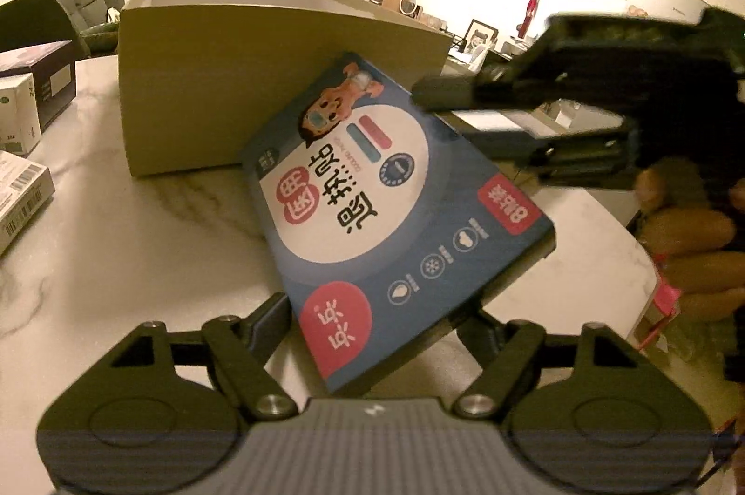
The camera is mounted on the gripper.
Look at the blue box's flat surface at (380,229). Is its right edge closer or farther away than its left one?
Closer.

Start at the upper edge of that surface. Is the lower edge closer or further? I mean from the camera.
Closer.

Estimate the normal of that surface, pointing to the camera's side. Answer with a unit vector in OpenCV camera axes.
x=-0.48, y=-0.32, z=-0.82

